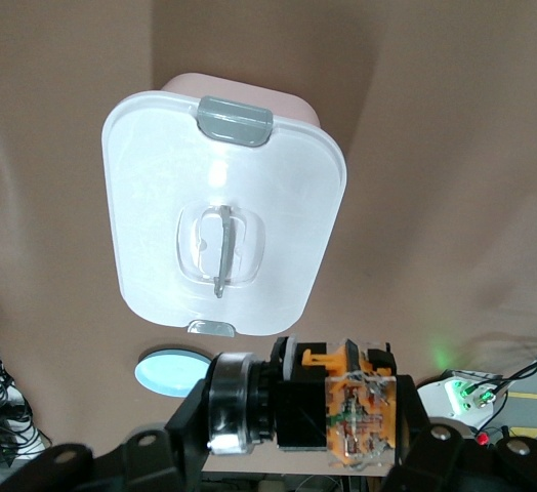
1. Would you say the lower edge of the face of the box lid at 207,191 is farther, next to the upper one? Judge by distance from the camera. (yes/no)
Yes
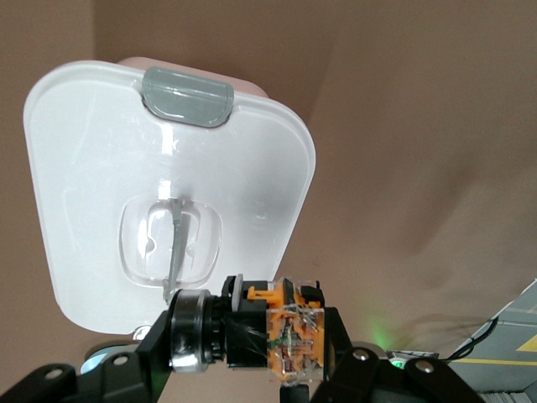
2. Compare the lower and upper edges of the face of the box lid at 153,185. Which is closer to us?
The upper edge
